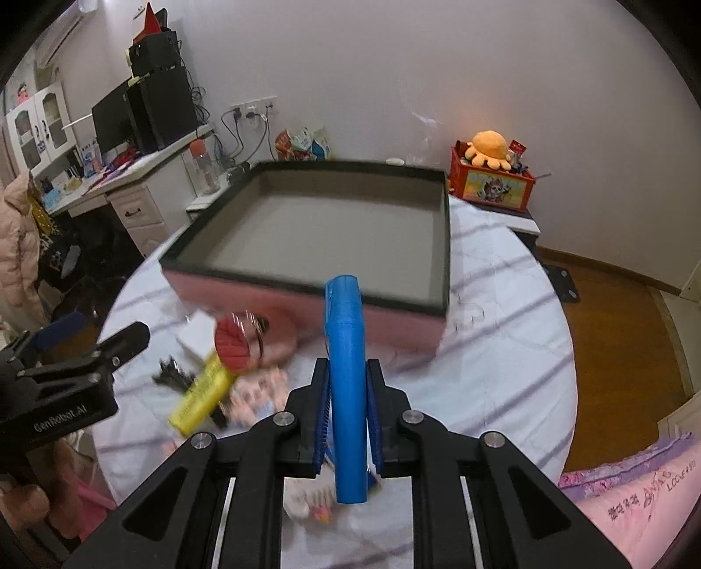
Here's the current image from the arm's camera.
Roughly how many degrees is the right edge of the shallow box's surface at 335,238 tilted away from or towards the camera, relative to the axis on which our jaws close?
4° towards
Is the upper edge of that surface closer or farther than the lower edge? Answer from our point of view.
farther
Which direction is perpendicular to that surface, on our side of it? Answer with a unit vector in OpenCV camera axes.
(-0.05, -0.67, -0.74)
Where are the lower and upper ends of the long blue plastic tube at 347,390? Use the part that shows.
352,503 and 343,275
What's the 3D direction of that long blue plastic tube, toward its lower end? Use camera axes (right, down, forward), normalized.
(0.04, 0.85, -0.53)
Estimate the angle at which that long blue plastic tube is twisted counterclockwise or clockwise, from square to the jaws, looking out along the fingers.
3° counterclockwise
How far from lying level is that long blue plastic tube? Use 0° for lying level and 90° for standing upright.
11°
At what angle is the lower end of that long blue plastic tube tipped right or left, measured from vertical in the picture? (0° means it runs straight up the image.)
2° right
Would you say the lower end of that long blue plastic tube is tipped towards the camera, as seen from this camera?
yes
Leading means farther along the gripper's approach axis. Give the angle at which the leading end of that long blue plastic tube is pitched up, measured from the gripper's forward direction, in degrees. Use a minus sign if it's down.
46
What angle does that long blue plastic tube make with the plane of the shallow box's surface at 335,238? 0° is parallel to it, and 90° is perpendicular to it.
10°
